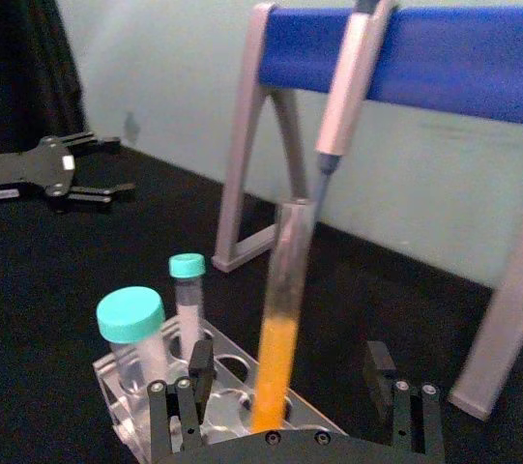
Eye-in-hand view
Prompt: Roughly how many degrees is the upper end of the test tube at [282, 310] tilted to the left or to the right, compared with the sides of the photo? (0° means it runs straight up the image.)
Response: 8° right

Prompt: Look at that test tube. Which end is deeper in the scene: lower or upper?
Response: lower

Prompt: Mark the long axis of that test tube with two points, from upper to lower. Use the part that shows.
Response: [297, 198] and [264, 434]

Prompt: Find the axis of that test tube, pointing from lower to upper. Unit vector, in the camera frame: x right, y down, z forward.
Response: x=0.11, y=-0.95, z=-0.28

